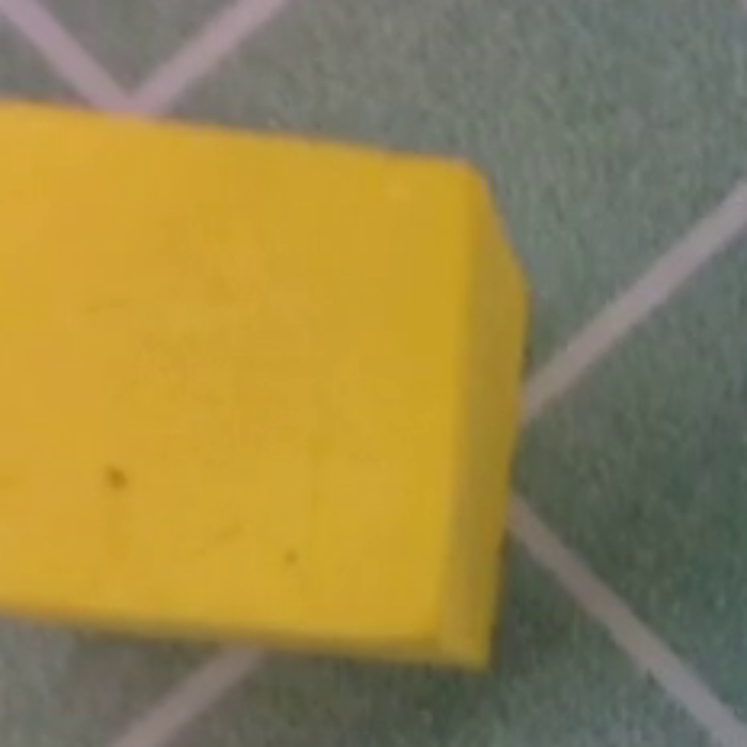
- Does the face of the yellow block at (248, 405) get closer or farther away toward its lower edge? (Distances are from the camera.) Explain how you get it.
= Normal (right, down, forward): [-0.19, -0.23, -0.96]
Result: Closer
